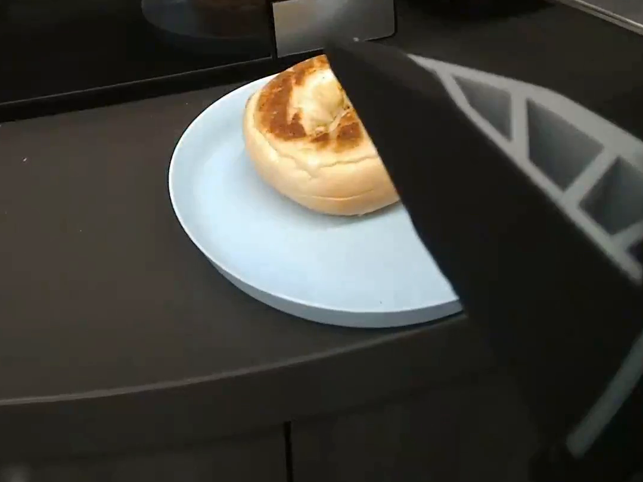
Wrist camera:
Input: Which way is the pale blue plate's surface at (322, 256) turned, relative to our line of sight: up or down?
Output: Up
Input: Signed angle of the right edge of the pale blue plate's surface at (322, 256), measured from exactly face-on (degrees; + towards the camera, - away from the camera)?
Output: 1
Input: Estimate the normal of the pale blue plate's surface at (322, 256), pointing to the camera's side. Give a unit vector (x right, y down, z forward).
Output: x=-0.01, y=-0.71, z=-0.70
